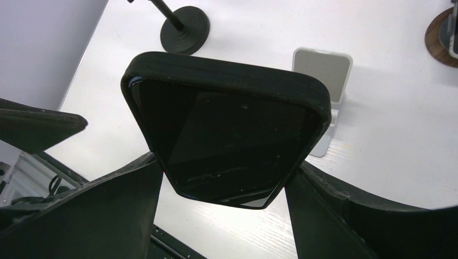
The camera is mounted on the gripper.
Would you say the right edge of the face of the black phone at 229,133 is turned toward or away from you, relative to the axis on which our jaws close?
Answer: toward
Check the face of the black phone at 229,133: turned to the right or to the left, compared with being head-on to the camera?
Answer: left
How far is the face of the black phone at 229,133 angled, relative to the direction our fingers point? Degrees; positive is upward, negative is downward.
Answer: -7
